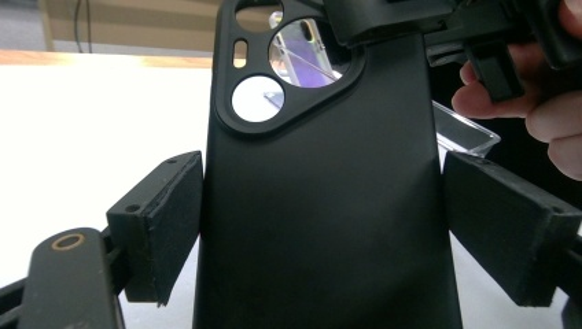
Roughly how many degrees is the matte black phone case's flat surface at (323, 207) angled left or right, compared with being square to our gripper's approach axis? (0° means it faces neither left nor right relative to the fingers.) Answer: right by 2 deg
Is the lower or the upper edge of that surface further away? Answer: upper
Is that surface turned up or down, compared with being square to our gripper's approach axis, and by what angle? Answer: up by 37 deg
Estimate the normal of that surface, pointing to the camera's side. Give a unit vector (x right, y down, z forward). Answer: x=0.03, y=-0.34, z=-0.94
